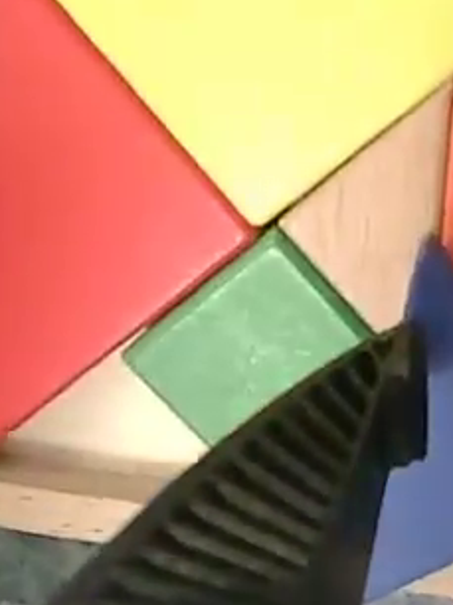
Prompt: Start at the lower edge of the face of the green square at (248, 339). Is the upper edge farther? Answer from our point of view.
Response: No.

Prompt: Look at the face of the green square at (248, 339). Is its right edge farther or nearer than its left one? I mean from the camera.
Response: Nearer.

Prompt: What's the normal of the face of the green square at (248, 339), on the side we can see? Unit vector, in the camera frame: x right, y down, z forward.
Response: [-0.37, 0.40, -0.84]

